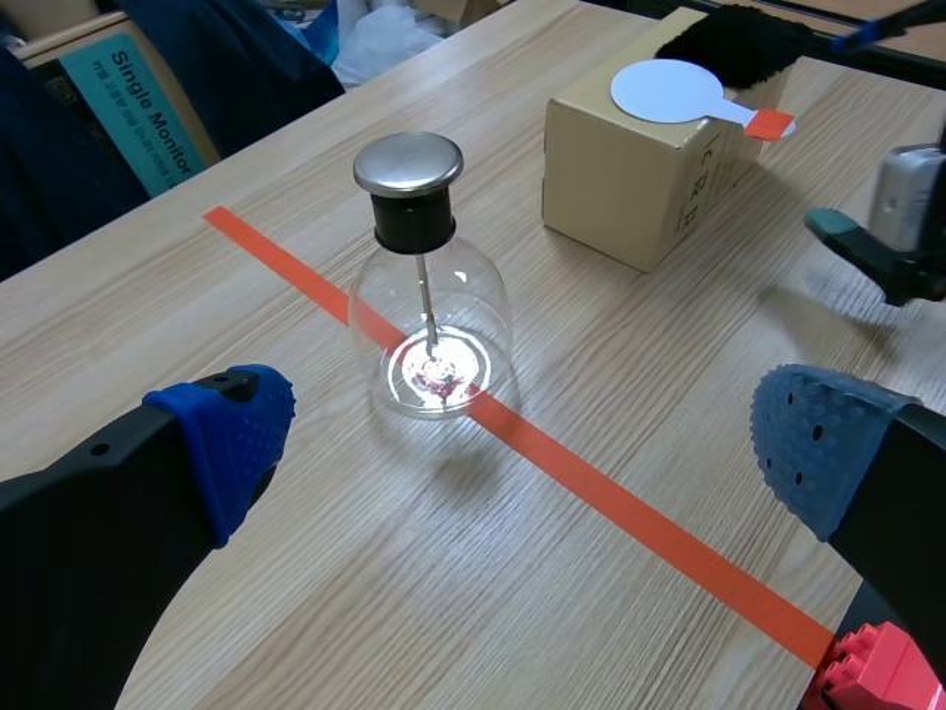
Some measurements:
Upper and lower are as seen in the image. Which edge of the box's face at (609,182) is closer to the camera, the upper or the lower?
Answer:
Upper.
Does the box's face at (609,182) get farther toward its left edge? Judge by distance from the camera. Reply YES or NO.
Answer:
YES
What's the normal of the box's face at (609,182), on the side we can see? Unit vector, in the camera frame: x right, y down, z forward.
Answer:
x=-0.65, y=0.61, z=-0.46
